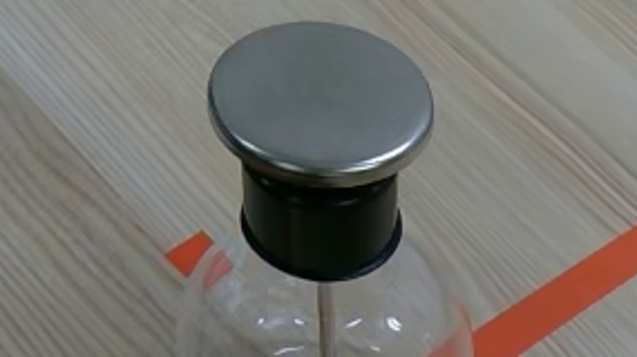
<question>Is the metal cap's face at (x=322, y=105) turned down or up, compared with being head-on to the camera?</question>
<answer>Up</answer>
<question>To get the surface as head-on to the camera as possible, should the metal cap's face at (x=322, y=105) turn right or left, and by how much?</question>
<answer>Turn it right by 2 degrees</answer>
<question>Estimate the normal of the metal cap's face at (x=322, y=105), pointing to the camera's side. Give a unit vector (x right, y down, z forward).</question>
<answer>(-0.04, -0.72, -0.69)</answer>
